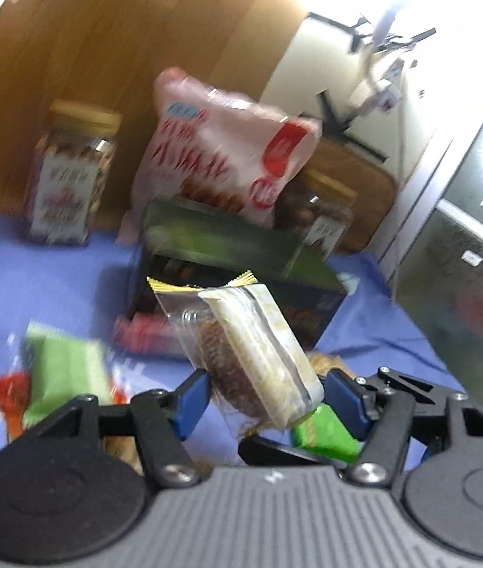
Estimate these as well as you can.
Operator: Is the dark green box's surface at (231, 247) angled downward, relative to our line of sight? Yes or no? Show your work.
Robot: Normal (right, down, forward): [0.37, -0.82, -0.43]
Result: no
